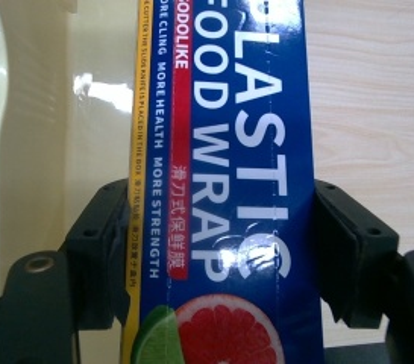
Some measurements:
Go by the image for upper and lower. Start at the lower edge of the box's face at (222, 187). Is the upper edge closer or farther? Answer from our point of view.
farther
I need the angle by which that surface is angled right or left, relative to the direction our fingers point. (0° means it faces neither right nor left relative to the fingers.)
5° right
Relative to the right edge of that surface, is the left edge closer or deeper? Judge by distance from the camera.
closer
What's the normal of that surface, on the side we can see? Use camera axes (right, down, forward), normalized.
(0.15, -0.21, -0.97)
